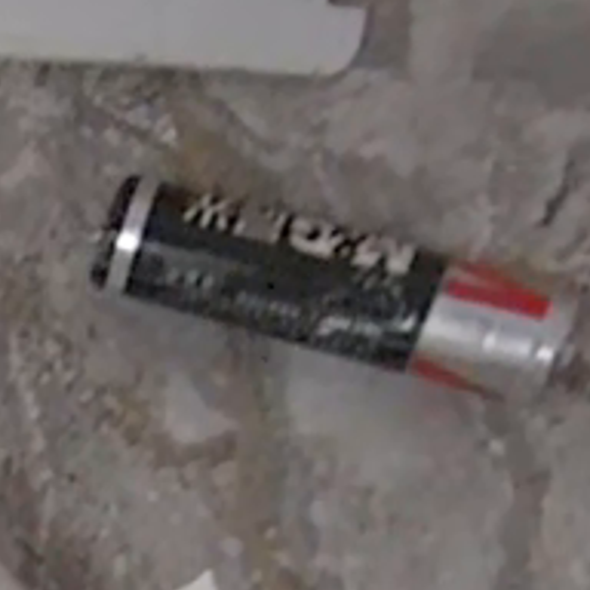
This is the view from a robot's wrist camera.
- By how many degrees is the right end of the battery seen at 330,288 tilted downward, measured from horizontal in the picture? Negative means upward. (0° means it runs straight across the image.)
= 15
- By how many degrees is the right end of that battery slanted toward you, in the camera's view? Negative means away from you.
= -1
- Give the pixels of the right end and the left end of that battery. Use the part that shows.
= 571,352 and 104,228
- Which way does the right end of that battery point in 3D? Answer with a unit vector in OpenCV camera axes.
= x=0.95, y=0.31, z=0.00
